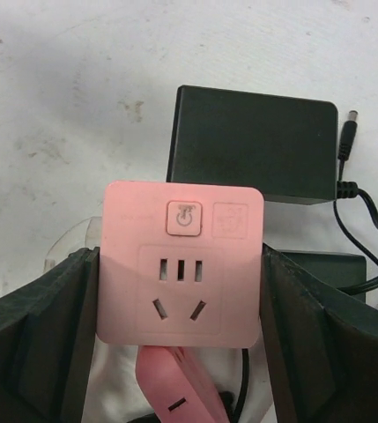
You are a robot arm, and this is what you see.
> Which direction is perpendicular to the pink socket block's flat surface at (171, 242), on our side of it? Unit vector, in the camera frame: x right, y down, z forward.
[0.07, -0.11, -0.99]
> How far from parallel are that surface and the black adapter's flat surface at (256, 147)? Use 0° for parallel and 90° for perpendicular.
1 deg
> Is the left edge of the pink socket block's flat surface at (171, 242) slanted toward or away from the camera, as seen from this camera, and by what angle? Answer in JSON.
{"direction": "toward", "degrees": 1}
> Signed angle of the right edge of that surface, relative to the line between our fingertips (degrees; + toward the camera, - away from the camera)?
-3
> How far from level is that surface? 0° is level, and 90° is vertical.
12 deg
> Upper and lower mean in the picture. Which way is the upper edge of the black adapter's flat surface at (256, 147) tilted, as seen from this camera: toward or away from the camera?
away
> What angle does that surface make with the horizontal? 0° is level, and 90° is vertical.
11 deg
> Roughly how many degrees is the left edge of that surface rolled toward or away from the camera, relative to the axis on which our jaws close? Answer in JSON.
{"direction": "toward", "degrees": 3}
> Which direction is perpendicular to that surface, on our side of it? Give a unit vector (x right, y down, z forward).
[0.07, -0.13, -0.99]
